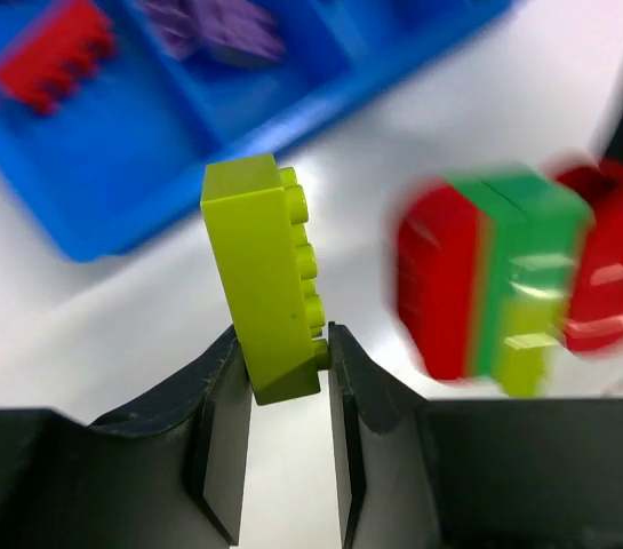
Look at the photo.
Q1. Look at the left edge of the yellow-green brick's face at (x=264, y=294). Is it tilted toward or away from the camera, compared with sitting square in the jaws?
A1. toward

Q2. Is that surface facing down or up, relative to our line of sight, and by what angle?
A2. down by 29°

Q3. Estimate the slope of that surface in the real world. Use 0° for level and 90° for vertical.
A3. 25°

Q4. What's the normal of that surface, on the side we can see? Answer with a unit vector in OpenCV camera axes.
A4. [0.15, 0.45, -0.88]

